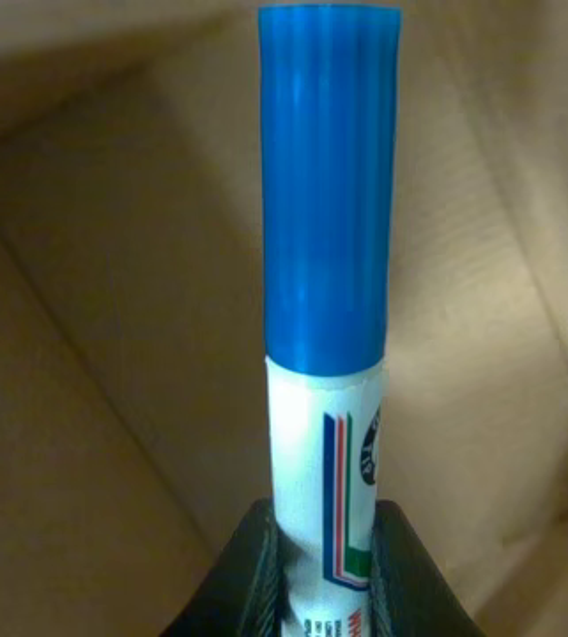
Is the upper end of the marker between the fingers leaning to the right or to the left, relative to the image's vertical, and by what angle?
0°
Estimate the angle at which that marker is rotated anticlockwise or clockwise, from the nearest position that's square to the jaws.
0°
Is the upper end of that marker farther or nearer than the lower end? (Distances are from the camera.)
nearer
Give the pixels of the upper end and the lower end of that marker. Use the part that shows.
(326, 5) and (326, 636)
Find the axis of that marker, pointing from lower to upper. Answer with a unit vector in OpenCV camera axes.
x=-0.02, y=-0.95, z=-0.30
